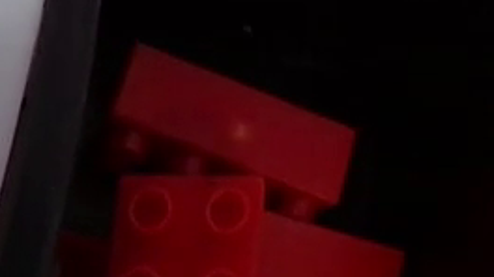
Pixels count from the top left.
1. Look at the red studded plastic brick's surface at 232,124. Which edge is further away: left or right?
The right edge
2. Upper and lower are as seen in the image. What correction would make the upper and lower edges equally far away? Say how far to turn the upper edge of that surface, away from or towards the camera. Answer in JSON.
{"turn": "towards", "degrees": 18}
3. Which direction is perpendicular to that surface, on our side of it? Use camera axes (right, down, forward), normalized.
(0.36, -0.28, -0.89)
